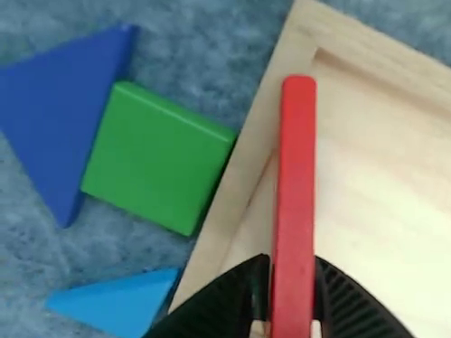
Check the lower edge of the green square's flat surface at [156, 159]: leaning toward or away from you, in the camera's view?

Away

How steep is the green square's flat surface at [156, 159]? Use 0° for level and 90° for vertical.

1°

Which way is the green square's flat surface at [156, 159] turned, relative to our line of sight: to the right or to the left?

Left

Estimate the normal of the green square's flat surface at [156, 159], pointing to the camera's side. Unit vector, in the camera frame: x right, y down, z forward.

[-0.18, 0.32, -0.93]

